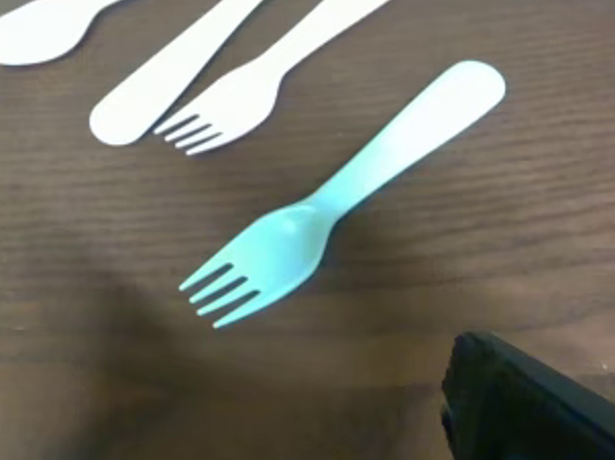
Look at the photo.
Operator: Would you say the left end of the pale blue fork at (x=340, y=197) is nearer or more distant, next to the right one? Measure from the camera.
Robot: nearer
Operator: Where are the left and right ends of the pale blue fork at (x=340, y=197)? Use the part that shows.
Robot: (x=200, y=316) and (x=493, y=67)
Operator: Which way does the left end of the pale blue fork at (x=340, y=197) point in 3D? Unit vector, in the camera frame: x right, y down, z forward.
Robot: x=-0.67, y=0.59, z=-0.46
